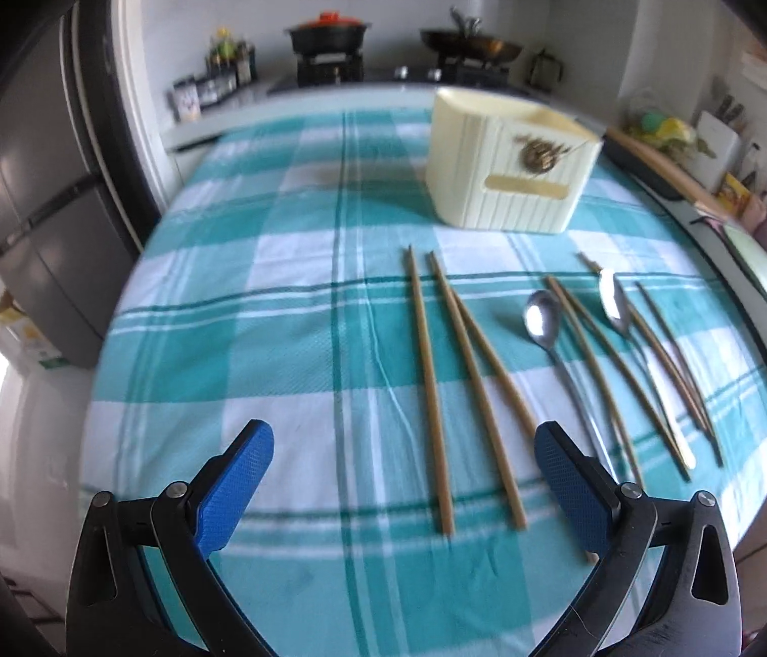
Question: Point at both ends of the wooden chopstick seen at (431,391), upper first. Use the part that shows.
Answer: (410,246) and (448,536)

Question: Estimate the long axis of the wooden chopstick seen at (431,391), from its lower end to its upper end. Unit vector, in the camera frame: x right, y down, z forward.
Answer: x=-0.04, y=-0.81, z=0.58

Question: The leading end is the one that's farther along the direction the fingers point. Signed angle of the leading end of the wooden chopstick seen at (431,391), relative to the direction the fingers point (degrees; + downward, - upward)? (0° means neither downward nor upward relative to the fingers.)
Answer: -40

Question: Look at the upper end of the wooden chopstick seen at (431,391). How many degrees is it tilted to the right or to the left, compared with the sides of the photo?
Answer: 8 deg left

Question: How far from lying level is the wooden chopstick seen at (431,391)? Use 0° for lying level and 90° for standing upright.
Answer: 0 deg

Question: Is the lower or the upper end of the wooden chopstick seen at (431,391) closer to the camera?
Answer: lower

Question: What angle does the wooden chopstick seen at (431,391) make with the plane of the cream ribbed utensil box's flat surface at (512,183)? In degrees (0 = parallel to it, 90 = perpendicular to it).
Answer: 89 deg

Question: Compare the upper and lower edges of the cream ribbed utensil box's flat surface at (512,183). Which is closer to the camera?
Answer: upper

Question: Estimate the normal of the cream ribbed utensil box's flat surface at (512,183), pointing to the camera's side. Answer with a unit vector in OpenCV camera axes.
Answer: x=0.06, y=0.81, z=-0.58

